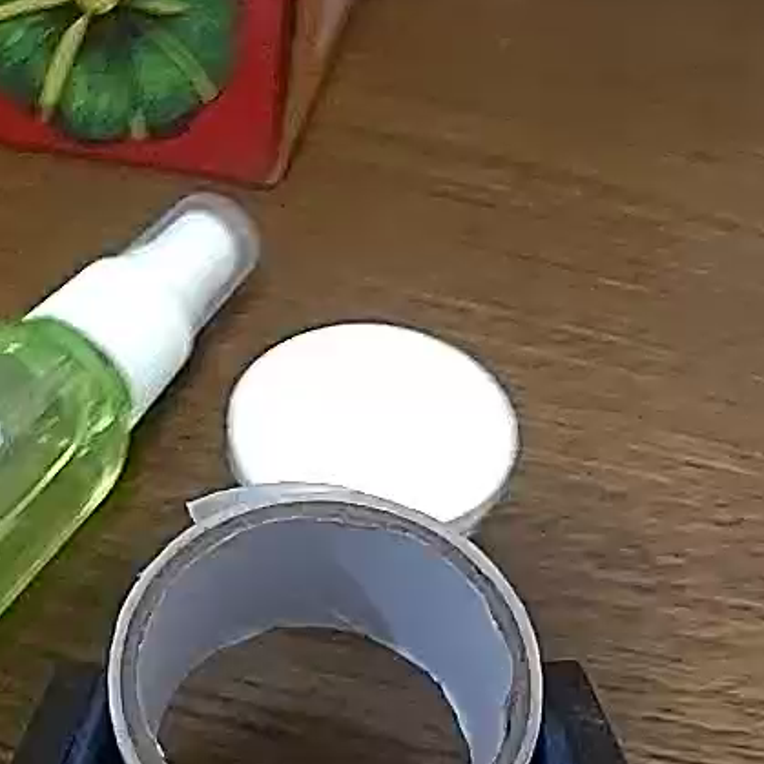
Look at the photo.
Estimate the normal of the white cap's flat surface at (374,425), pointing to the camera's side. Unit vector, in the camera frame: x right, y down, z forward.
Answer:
(0.12, -0.67, -0.73)
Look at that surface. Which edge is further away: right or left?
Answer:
The right edge
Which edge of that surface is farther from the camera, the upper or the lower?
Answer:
The upper edge
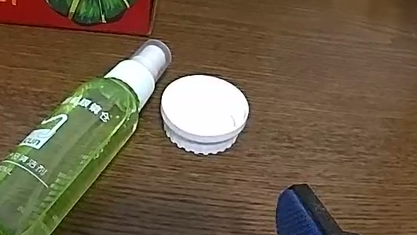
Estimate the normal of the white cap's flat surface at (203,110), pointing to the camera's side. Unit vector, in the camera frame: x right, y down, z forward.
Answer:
(0.14, -0.68, -0.72)
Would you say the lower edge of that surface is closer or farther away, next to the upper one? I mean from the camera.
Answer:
Closer
